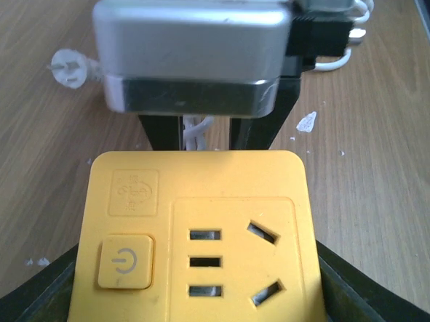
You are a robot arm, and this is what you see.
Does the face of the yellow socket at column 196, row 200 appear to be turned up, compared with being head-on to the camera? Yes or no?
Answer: Yes.
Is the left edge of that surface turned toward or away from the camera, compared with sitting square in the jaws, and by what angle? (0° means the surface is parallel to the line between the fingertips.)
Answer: Away by 1 degree.
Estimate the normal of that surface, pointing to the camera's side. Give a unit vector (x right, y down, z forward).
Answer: x=0.03, y=-0.34, z=-0.94
